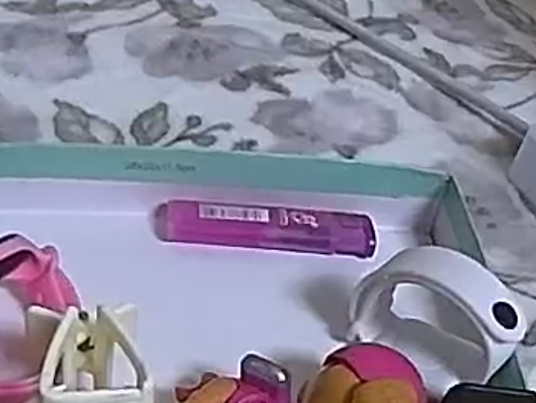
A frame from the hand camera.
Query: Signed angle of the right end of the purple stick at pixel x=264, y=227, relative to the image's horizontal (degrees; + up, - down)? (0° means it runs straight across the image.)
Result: -4
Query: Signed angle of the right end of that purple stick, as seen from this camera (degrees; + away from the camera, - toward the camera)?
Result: 7
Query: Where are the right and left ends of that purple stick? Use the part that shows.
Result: x=377, y=237 and x=151, y=221
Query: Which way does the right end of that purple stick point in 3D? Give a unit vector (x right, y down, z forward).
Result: [0.99, 0.07, 0.12]
